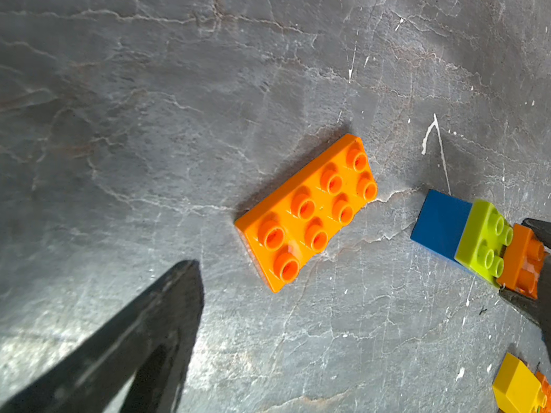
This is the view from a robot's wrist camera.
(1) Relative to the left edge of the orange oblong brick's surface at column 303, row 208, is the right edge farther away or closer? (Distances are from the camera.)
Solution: farther away
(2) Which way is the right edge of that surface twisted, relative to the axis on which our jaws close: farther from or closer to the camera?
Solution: farther from the camera
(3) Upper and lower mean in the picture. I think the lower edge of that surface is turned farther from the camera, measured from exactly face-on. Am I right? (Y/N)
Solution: Y
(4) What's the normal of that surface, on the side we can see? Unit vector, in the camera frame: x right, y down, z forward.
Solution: [0.46, 0.26, -0.85]
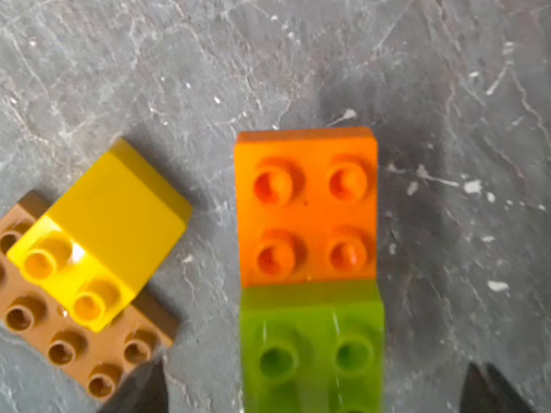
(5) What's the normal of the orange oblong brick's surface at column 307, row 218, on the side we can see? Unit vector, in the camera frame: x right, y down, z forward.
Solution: [-0.04, 0.38, -0.92]
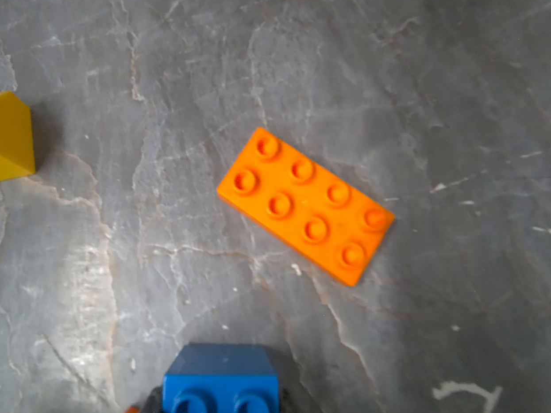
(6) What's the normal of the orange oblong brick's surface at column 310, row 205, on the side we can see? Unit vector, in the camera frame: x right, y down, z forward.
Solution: [0.12, -0.25, -0.96]
